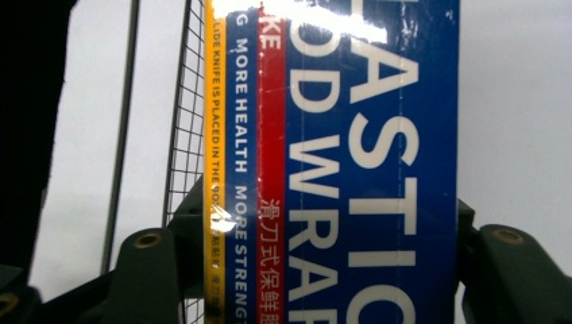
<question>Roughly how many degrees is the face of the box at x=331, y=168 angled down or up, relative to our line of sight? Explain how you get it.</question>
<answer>Normal (right, down, forward): x=0.00, y=0.05, z=-1.00
Result: 4 deg down</answer>
